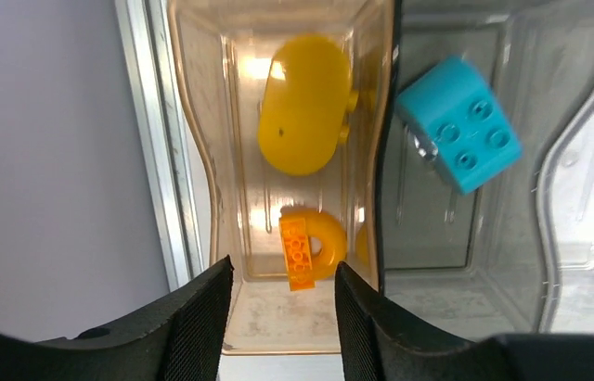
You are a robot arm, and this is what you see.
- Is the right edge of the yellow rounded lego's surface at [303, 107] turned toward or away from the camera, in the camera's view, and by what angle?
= Toward by 6°
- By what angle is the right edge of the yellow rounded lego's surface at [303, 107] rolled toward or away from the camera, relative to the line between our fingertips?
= Toward by 7°
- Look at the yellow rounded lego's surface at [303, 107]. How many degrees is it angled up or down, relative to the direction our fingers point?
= Up by 28°
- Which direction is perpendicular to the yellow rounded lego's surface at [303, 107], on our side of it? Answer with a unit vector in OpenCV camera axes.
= (-0.12, 0.29, -0.95)
